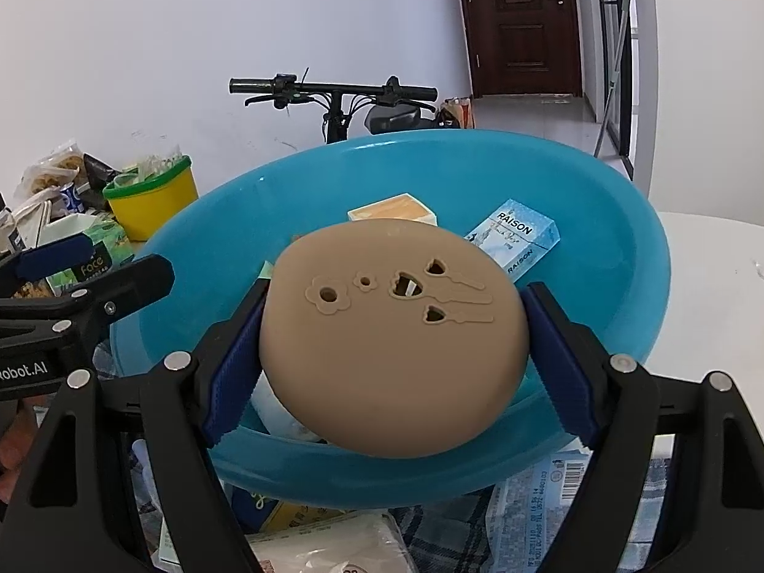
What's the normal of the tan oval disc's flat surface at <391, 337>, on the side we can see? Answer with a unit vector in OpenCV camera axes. x=0.07, y=-0.64, z=-0.76
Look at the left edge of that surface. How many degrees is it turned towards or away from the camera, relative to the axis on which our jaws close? 5 degrees towards
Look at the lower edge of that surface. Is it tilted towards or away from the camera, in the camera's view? towards
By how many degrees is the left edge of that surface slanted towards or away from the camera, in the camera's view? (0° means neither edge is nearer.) 6 degrees towards
